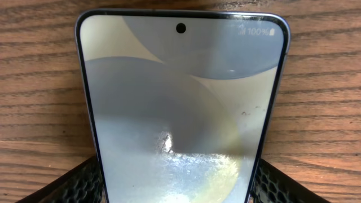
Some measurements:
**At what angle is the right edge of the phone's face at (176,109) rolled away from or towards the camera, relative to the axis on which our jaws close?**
towards by 1°

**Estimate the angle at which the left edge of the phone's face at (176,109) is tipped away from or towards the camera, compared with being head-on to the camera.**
away by 2°

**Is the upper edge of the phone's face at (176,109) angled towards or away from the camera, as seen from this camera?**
towards

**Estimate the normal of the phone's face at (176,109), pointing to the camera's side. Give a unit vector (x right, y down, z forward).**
x=-0.01, y=0.38, z=-0.92

